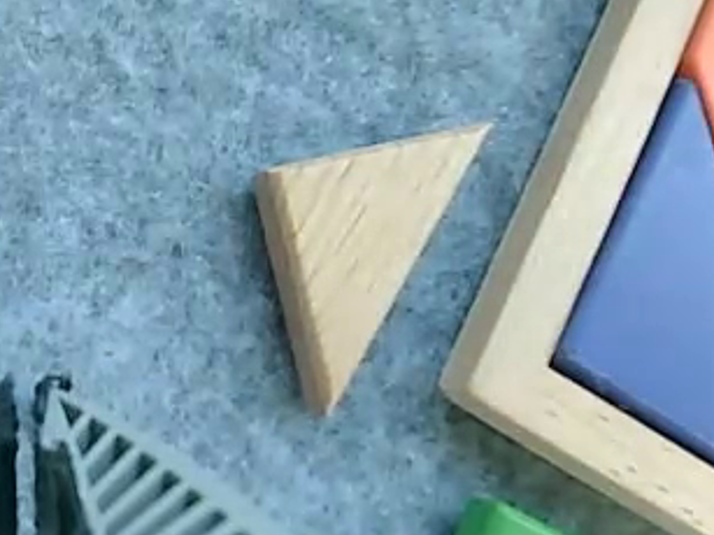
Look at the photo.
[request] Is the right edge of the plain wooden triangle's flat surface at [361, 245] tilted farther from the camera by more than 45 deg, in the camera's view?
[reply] nope
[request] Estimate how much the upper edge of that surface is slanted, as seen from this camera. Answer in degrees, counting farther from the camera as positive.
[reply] 6
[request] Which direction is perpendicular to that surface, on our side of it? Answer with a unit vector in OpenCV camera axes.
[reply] [0.44, -0.08, -0.89]
